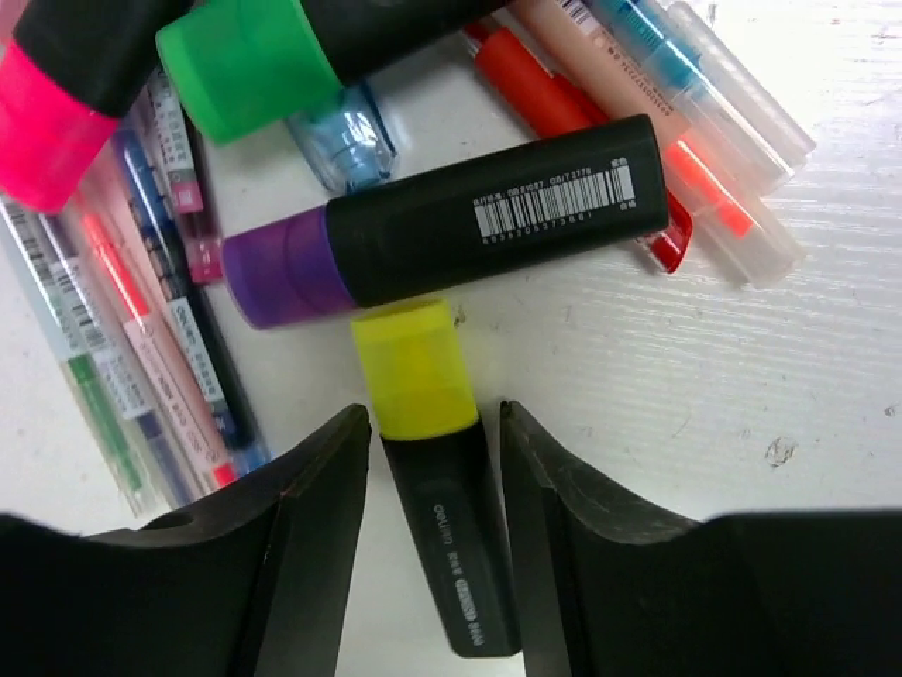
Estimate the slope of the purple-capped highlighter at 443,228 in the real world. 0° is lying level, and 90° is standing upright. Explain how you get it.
Ends: left 231,293; right 661,163
Axis, right to left (right, down, forward): [-0.94, 0.24, 0.24]
Up: [-0.17, 0.26, -0.95]
Result: 1°
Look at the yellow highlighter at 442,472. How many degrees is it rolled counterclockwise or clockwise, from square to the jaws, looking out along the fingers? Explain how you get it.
Ends: upper 401,305; lower 488,661
Axis, lower to upper (right, down, forward): [-0.21, -0.95, -0.24]
Fingers: [0.00, -0.76, 0.65]
Result: 14° CCW
